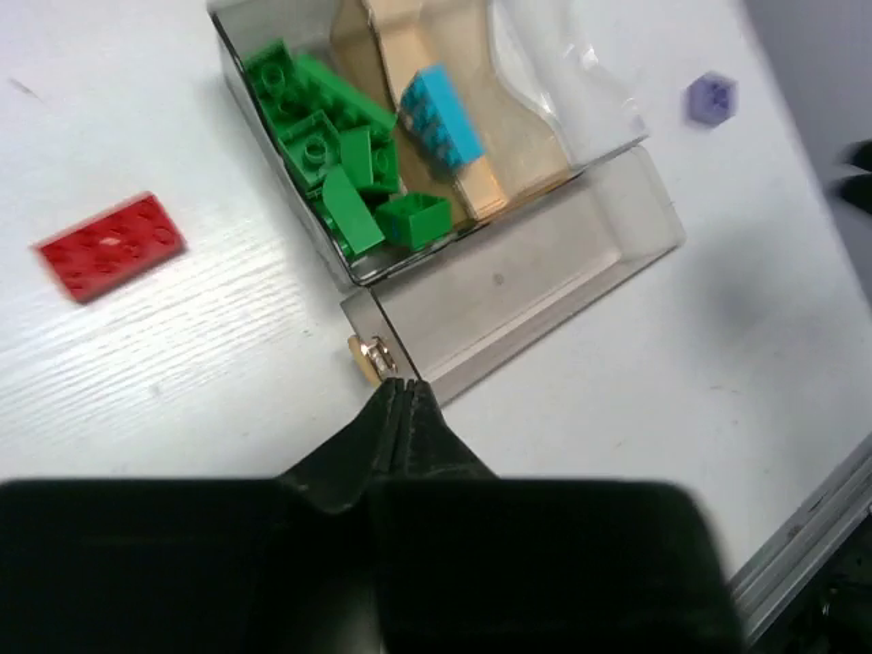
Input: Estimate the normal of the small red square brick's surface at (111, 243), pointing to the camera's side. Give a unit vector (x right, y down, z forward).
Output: x=0.44, y=0.00, z=-0.90
